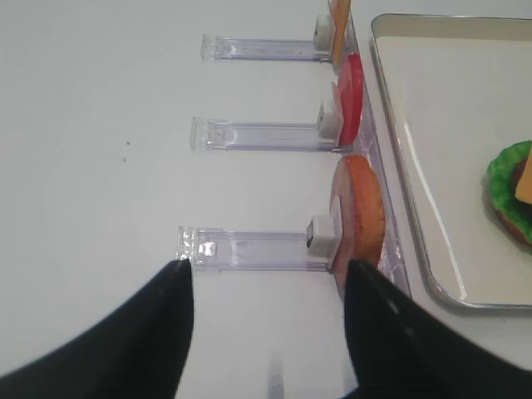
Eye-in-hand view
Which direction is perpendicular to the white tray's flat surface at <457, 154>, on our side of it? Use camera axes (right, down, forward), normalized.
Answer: x=0.01, y=-0.53, z=-0.85
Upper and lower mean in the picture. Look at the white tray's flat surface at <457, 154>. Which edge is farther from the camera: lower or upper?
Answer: Upper
